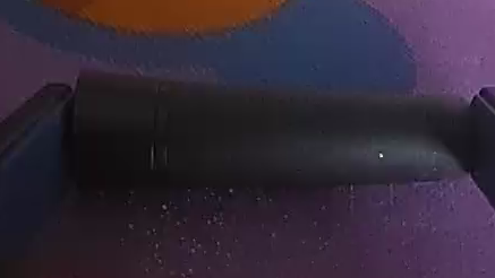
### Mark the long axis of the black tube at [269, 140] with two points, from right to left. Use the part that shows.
[471, 140] and [68, 130]

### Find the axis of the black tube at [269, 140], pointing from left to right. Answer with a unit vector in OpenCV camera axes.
x=0.99, y=0.03, z=0.10

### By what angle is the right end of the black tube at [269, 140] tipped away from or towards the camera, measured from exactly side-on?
Away from the camera by 8 degrees.

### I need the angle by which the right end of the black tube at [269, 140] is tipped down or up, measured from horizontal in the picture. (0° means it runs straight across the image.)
Down by 1 degree.

